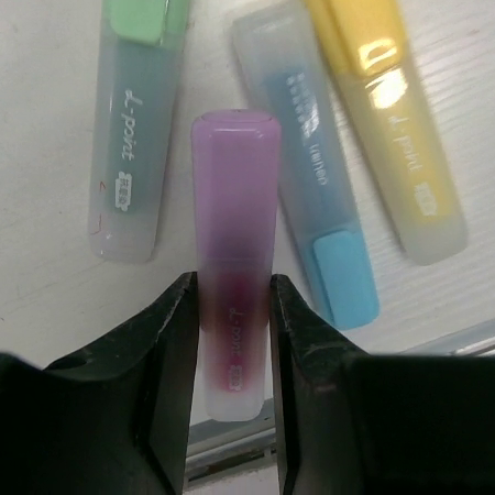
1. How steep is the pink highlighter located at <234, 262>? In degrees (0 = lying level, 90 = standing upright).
2°
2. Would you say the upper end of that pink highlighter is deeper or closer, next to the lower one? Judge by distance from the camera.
closer
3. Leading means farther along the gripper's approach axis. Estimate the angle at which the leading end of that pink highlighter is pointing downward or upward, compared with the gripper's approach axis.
66° upward
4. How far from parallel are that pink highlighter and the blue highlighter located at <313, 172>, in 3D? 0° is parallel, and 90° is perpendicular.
19°
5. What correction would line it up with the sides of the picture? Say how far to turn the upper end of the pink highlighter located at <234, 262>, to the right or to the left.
0°
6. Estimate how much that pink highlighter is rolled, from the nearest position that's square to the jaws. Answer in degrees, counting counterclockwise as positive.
-1
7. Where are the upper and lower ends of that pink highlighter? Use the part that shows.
<235, 110> and <234, 420>
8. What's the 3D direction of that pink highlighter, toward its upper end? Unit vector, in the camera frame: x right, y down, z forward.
[0.02, -0.88, -0.48]
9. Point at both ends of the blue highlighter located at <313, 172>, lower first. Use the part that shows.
<353, 327> and <270, 7>
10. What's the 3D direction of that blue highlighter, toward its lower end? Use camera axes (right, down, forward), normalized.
[0.30, 0.88, 0.37]
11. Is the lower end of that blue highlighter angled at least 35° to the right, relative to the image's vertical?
no
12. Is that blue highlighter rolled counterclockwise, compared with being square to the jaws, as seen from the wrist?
yes
